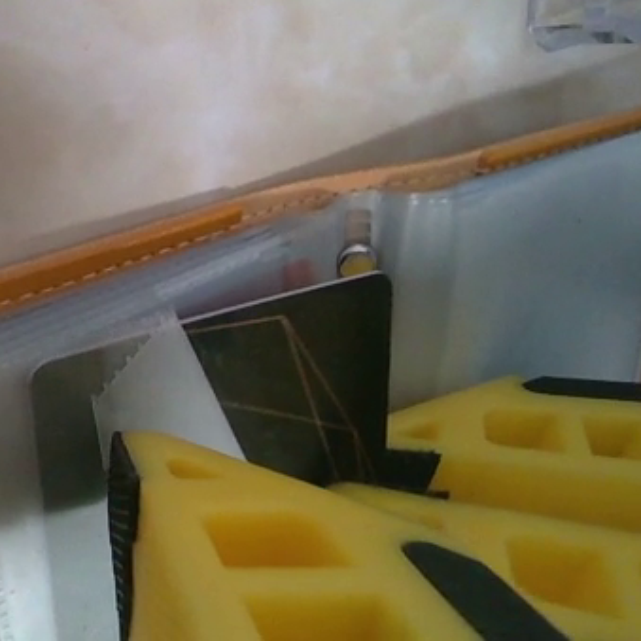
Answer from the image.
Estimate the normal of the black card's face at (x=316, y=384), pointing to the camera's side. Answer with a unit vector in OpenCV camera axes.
x=0.62, y=0.33, z=-0.71

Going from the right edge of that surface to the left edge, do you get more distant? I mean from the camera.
no

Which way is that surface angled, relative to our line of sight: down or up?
down

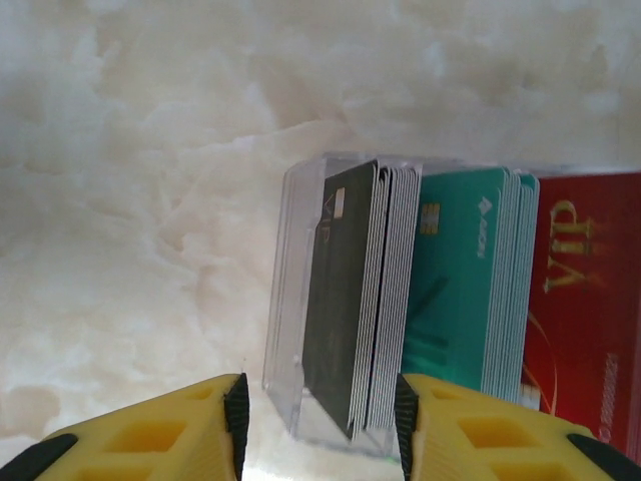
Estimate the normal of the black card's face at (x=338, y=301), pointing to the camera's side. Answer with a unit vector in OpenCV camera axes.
x=-0.92, y=-0.12, z=-0.39

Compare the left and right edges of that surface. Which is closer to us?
right

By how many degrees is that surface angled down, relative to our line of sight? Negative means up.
-7

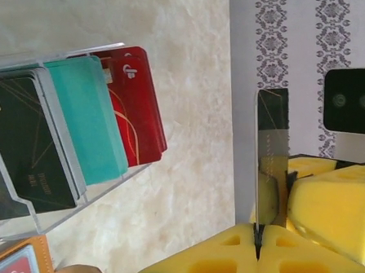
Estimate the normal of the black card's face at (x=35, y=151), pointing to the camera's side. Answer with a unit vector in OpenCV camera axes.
x=-0.06, y=0.35, z=-0.93

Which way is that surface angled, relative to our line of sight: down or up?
down

